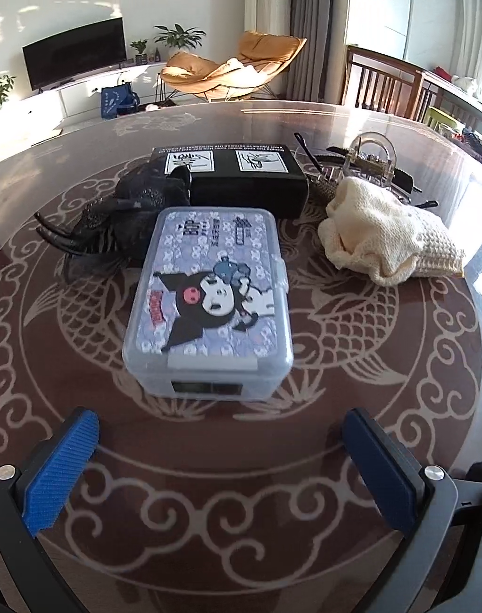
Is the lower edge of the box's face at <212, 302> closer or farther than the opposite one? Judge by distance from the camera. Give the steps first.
Normal (right, down, forward): (0.08, -0.56, -0.82)
Result: closer
